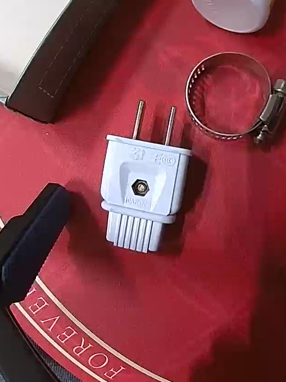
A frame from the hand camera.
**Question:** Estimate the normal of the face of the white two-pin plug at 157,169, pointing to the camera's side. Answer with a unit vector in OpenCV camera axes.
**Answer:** [-0.17, 0.06, -0.98]

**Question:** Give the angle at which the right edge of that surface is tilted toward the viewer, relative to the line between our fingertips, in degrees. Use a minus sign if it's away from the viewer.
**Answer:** 2

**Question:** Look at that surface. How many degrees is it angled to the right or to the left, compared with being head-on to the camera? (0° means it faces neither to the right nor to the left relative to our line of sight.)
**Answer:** 7° to the left

